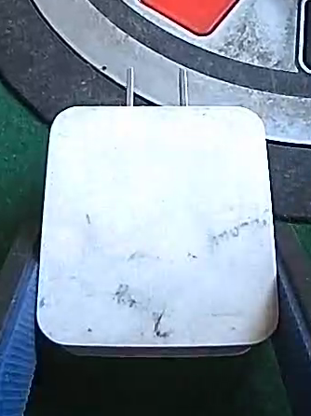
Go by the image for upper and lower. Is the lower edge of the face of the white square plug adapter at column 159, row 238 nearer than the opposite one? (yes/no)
Yes.
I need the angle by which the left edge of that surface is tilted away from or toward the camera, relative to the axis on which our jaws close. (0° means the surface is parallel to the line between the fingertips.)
1° away.
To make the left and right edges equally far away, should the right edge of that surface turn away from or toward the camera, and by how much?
Turn it 1° toward the camera.
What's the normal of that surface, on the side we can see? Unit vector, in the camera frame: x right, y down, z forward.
x=0.01, y=-0.31, z=-0.95
